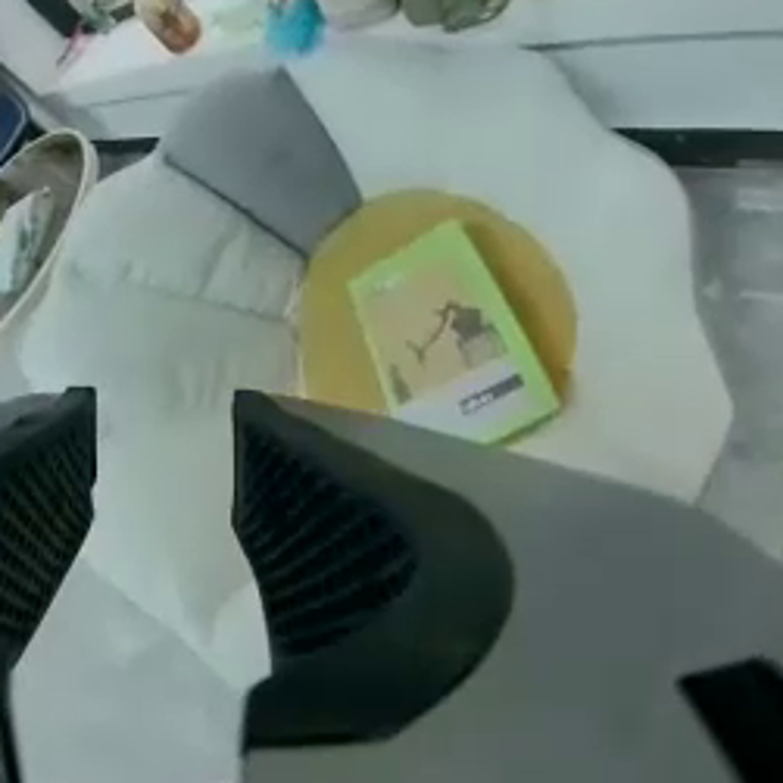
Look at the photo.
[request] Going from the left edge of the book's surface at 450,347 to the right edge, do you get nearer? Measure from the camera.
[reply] Yes
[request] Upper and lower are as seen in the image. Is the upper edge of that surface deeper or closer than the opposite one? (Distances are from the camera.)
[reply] Deeper
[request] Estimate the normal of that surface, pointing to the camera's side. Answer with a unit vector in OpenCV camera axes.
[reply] x=-0.38, y=-0.11, z=-0.92
